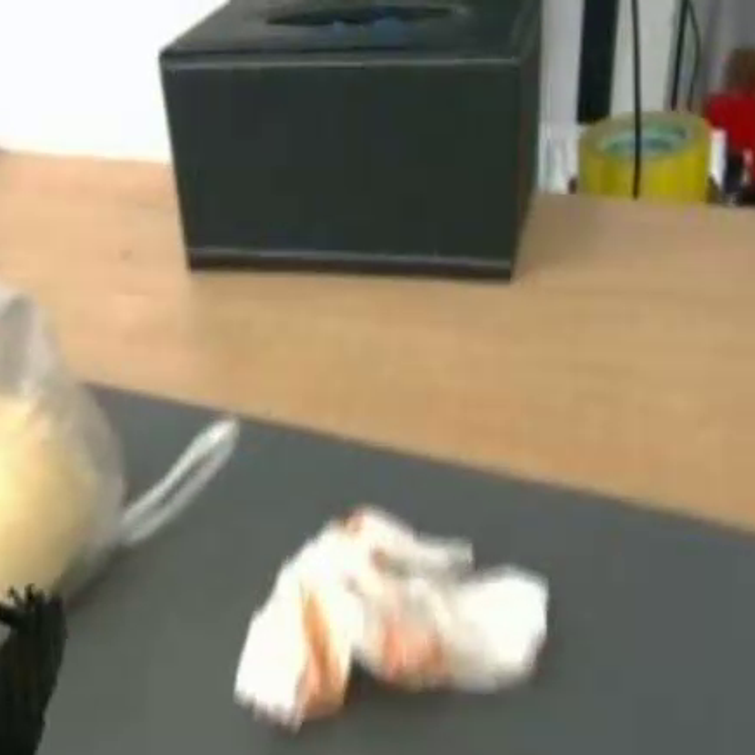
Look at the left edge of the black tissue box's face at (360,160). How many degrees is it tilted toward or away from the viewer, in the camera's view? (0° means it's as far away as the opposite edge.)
16° away from the viewer

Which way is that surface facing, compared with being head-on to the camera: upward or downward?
downward

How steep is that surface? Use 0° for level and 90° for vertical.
90°

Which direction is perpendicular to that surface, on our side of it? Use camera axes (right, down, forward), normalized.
x=-0.24, y=0.45, z=-0.86

